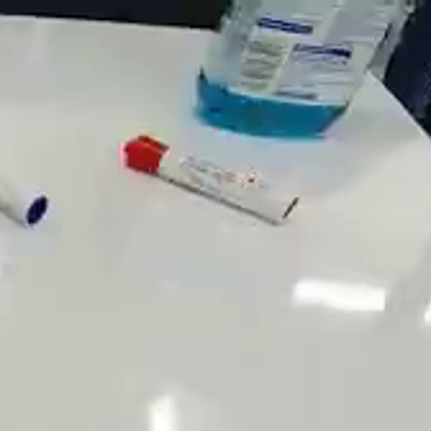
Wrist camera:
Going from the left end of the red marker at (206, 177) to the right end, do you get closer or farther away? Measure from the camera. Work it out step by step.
Ends: right (291, 209); left (124, 148)
Axis, left to right (right, down, forward): (0.87, 0.43, -0.24)
Result: closer
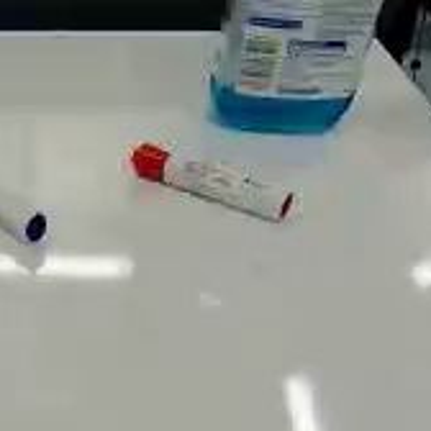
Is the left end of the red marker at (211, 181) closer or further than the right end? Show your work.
Ends: left (131, 155); right (292, 209)
Axis, right to left (right, down, forward): (-0.87, -0.32, 0.38)
Result: further
